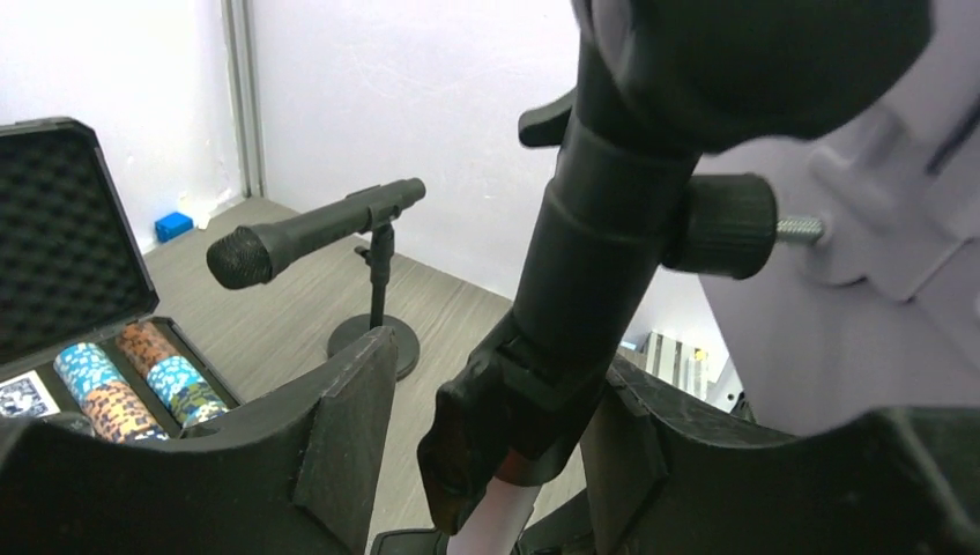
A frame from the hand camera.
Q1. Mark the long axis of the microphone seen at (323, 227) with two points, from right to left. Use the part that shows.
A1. (424, 185) and (212, 273)

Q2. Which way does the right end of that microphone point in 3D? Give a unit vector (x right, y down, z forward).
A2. (0.49, -0.38, 0.78)

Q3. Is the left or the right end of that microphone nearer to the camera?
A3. the left end

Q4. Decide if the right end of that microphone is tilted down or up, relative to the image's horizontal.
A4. up

